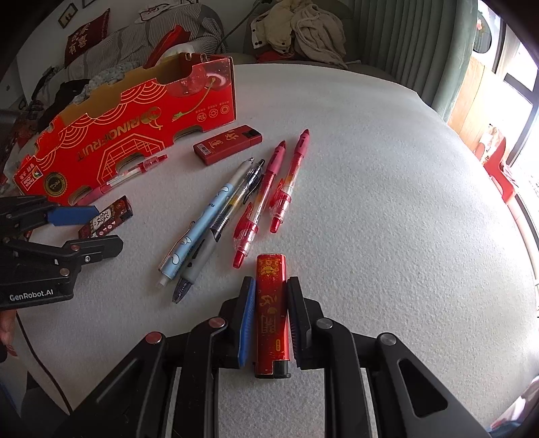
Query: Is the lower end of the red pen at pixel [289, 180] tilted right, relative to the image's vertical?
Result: no
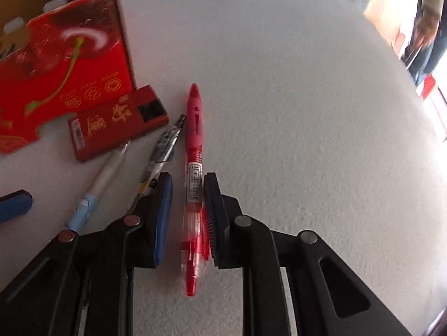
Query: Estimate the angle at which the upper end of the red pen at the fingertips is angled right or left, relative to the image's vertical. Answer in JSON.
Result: {"direction": "none", "degrees": 0}
